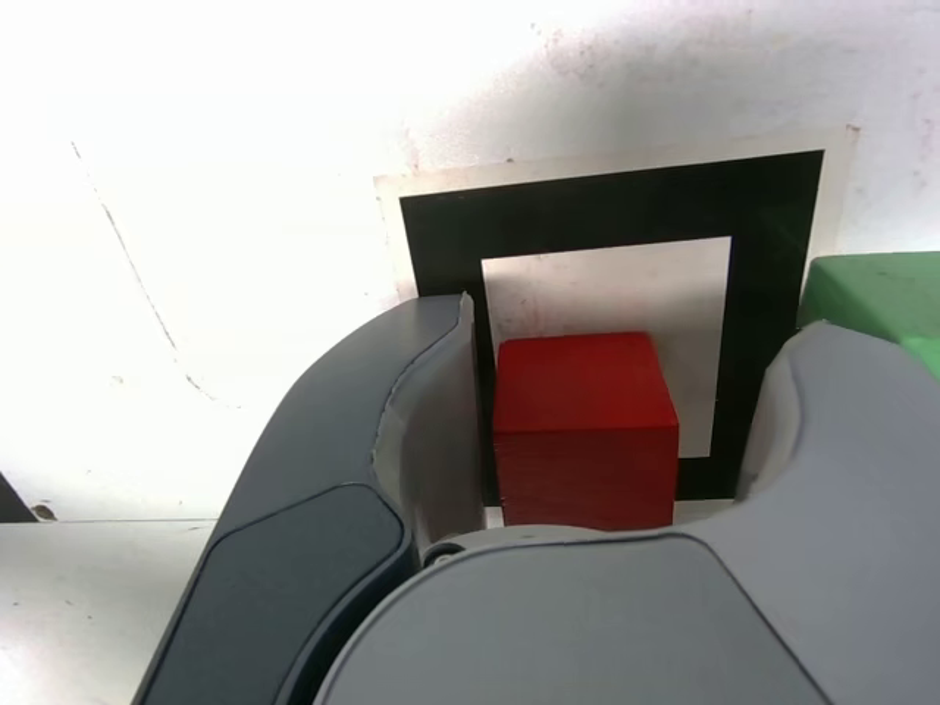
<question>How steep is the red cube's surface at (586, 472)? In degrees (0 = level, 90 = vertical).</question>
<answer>4°</answer>
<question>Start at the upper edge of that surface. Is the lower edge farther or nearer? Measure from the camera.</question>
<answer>farther</answer>
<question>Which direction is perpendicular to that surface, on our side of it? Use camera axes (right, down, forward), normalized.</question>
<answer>x=-0.11, y=0.46, z=-0.88</answer>
